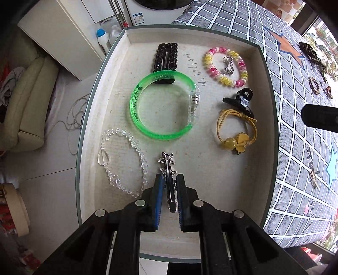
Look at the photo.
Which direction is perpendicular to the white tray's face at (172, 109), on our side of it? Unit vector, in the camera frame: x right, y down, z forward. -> (-0.07, -0.14, -0.99)
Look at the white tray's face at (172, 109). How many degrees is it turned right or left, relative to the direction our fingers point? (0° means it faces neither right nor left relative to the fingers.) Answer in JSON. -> {"direction": "left", "degrees": 4}
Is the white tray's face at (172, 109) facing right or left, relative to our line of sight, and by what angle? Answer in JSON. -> {"direction": "left", "degrees": 2}
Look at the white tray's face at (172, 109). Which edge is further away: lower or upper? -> upper
